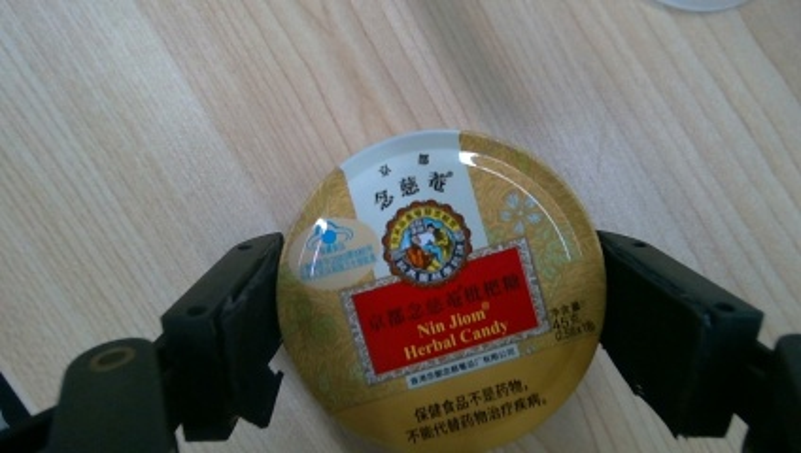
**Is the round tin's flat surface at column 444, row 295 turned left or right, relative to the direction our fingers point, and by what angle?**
Left by 2°

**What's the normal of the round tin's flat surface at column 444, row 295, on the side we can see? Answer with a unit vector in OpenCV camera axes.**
x=-0.03, y=0.02, z=-1.00

